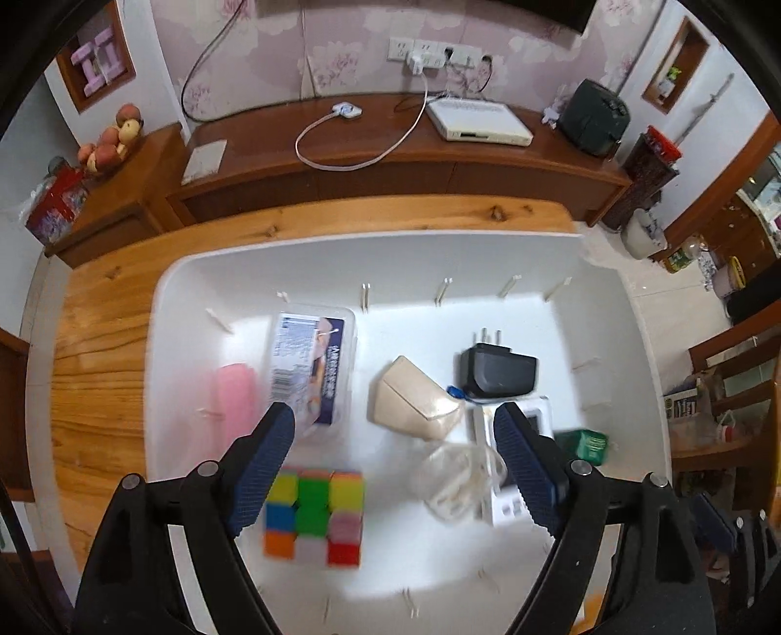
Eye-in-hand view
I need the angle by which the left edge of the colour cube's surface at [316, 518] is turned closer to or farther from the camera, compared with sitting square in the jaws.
6° closer
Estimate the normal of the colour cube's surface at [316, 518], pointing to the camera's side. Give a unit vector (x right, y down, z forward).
[0.11, -0.39, -0.92]
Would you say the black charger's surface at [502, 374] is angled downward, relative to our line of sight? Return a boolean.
False
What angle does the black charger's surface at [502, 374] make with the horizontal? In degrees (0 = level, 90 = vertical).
5°
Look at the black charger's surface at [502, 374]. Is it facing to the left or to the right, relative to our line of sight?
Right
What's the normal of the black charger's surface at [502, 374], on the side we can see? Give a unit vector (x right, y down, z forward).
[0.12, -0.31, -0.94]
